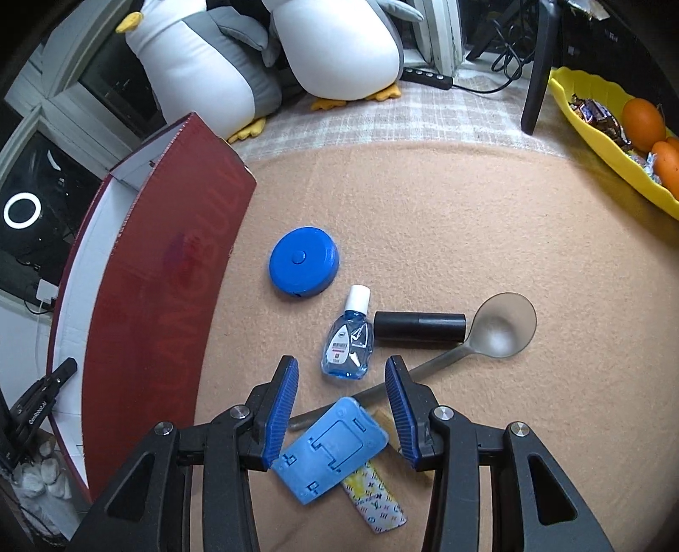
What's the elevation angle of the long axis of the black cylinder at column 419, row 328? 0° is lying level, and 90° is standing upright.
1°.
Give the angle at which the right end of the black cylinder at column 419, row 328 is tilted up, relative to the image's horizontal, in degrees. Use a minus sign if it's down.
-3
